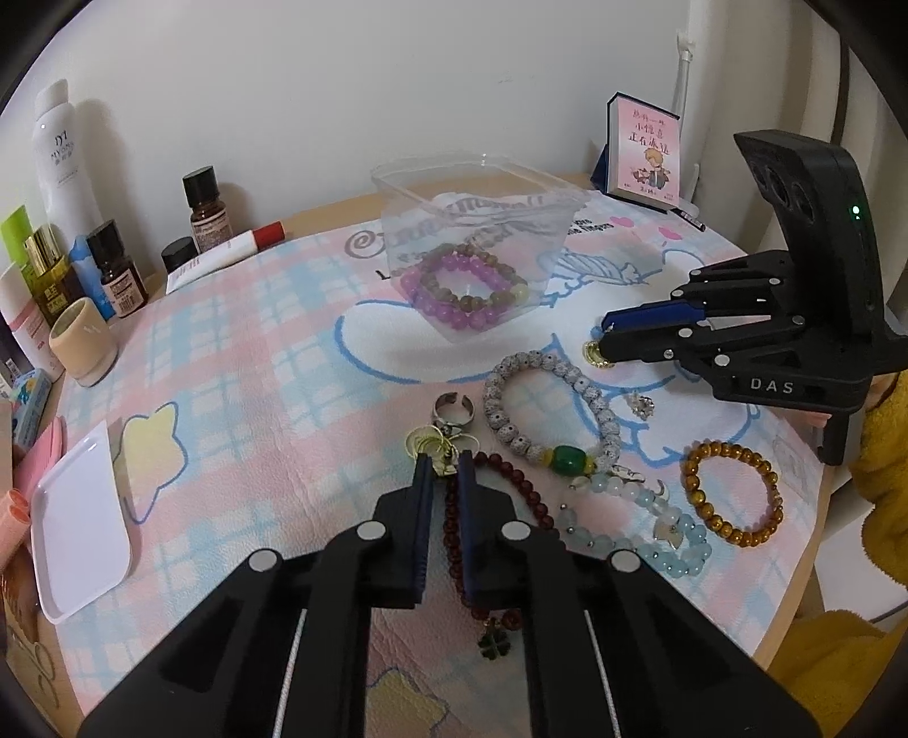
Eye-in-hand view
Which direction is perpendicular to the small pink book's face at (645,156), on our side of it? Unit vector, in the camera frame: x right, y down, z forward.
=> x=-0.03, y=0.33, z=-0.94
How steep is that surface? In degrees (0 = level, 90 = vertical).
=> 62°.
